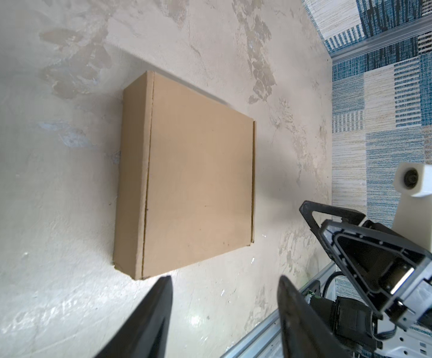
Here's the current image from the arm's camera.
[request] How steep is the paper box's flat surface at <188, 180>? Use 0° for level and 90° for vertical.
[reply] 1°
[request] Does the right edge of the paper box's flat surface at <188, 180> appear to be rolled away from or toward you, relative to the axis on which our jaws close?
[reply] away
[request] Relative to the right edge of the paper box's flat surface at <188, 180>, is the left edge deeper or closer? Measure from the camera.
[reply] closer
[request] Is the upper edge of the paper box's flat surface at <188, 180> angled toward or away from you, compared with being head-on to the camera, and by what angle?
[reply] 0°
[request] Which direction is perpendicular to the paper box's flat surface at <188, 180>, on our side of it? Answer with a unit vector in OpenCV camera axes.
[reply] x=0.70, y=0.00, z=-0.71
